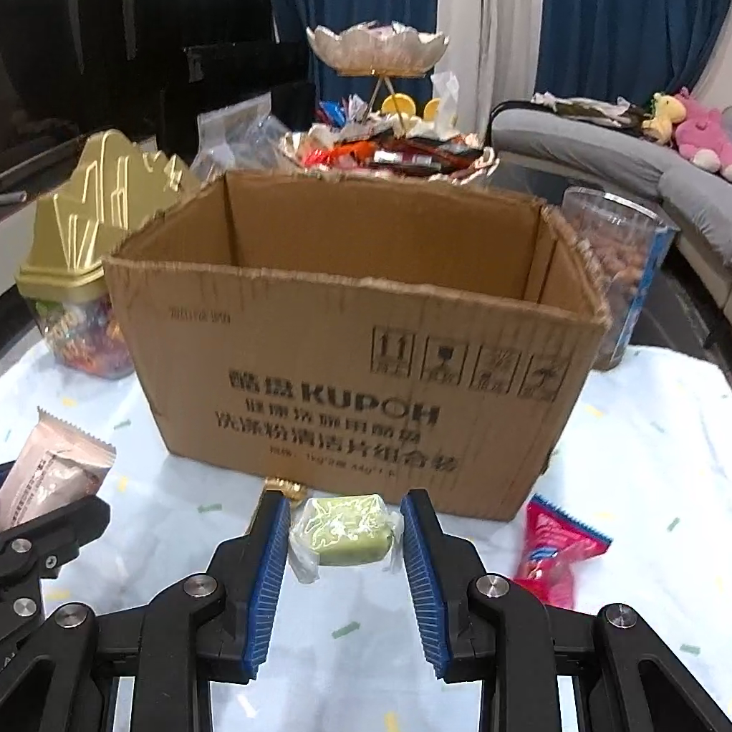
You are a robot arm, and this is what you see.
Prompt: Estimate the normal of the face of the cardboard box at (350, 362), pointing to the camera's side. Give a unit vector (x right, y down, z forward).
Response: (-0.20, 0.64, -0.74)

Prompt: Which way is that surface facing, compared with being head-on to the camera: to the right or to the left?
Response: left

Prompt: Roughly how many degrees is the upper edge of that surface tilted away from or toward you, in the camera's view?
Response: 41° toward

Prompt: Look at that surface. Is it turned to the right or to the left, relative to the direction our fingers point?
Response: left

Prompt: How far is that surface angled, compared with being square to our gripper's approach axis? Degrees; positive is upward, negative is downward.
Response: -29

